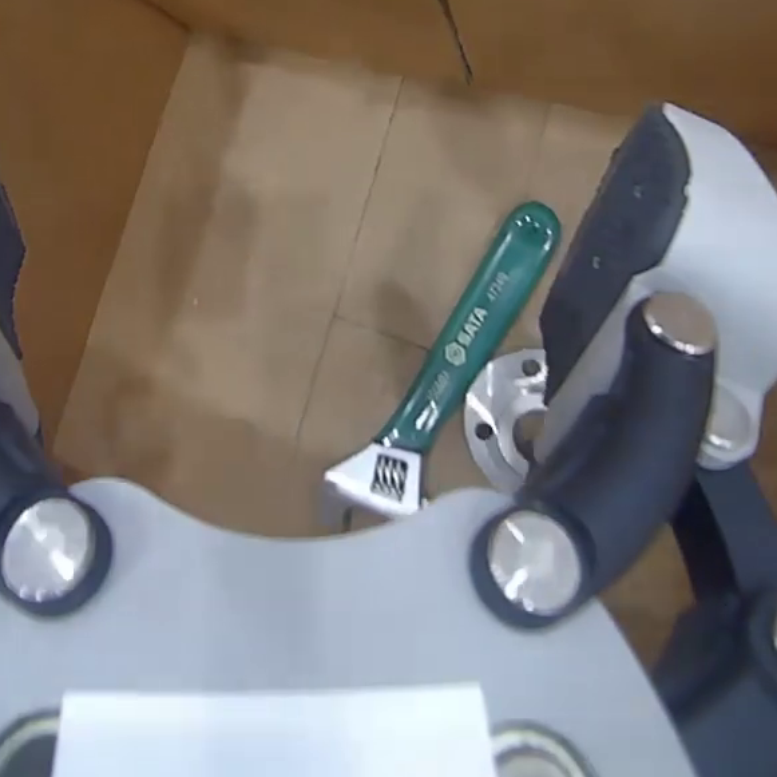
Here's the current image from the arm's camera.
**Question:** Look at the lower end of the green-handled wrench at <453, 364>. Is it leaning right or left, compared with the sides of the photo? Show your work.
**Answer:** Ends: lower <347, 536>; upper <547, 207>
Result: left

